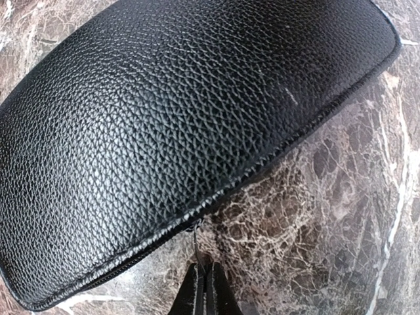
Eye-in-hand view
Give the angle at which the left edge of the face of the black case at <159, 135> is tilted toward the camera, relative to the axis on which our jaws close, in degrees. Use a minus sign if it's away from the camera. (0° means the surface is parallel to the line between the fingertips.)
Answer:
-1
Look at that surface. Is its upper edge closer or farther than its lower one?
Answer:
Farther
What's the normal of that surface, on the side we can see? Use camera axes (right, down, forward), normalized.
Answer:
[0.00, -0.15, -0.99]
